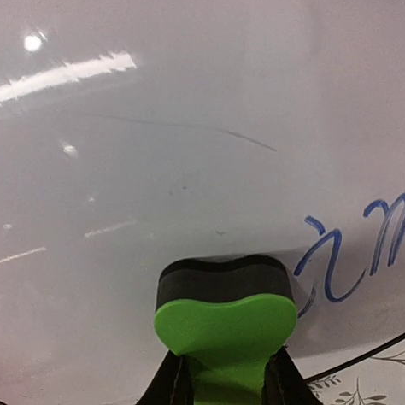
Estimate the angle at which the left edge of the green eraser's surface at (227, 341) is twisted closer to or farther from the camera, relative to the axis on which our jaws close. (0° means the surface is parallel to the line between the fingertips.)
2 degrees closer to the camera
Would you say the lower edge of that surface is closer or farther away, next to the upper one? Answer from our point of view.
Farther away
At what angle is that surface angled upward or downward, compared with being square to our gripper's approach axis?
4 degrees upward
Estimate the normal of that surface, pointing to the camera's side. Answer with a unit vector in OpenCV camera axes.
x=-0.03, y=0.36, z=-0.93
